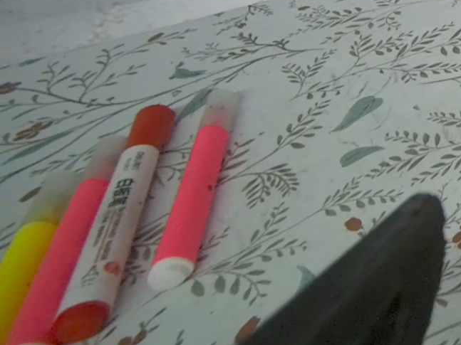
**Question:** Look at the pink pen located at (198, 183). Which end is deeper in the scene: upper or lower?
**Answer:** Upper

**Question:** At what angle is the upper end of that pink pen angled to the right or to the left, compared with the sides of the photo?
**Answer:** 18° right

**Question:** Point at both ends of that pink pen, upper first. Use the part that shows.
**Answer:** (227, 90) and (164, 290)

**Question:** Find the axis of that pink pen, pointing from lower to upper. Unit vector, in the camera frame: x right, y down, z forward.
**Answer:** x=0.06, y=-0.65, z=0.76

